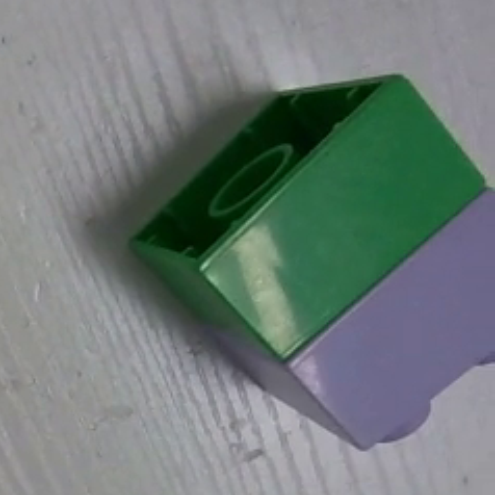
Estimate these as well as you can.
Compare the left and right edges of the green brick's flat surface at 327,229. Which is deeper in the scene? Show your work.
Normal (right, down, forward): [0.37, 0.11, -0.92]
Result: Right
